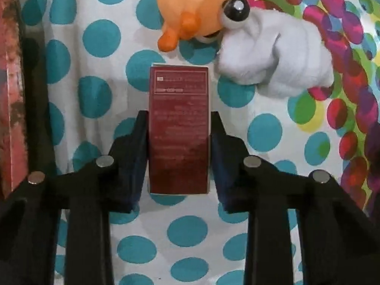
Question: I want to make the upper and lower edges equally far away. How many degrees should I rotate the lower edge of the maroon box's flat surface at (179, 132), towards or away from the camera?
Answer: Turn it 5 deg towards the camera.

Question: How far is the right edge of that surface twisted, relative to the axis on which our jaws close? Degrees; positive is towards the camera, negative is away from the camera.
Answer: 2

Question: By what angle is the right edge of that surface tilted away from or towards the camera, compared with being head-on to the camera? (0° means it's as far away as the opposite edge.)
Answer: 0 deg.

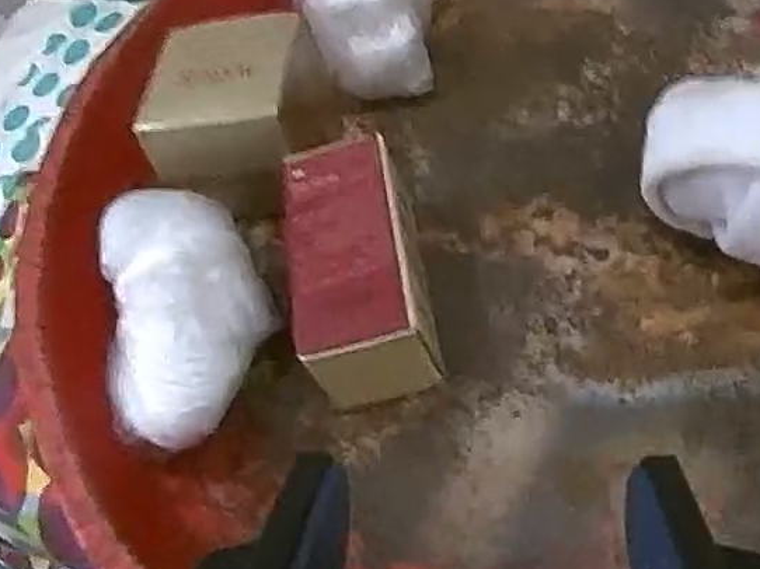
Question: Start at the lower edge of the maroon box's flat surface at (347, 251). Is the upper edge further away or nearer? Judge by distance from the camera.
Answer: Further away.

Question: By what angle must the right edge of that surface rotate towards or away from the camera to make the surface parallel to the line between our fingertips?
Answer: Turn it 12 deg away from the camera.

